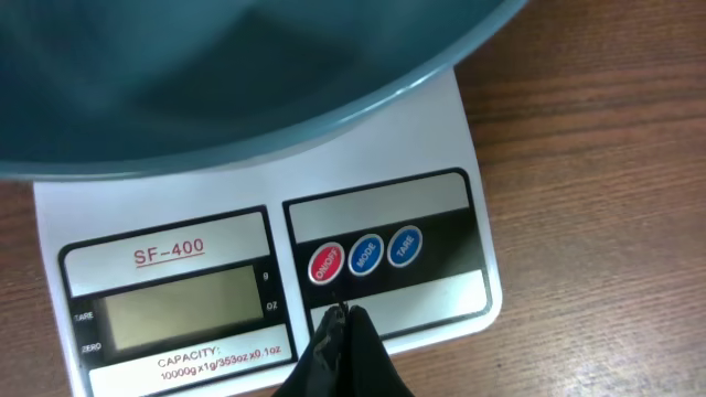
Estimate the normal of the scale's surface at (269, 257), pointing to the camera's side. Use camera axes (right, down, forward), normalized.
(0.12, -0.03, -0.99)
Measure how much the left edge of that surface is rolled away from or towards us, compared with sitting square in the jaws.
towards us by 7 deg
